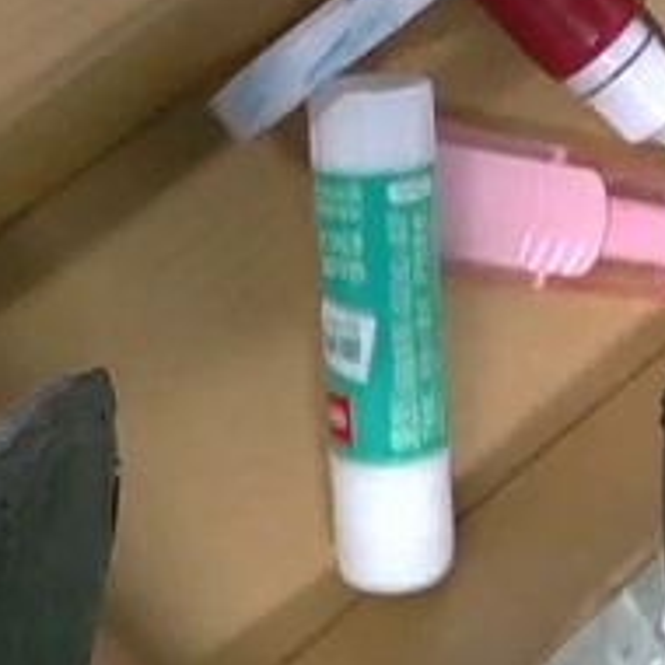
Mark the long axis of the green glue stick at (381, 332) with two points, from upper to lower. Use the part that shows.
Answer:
(368, 75) and (395, 594)
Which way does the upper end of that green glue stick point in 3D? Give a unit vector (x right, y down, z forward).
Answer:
[-0.06, -0.96, -0.27]
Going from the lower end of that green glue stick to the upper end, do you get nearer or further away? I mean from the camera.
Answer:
nearer
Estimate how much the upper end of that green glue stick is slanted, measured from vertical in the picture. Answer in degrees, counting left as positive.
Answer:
3
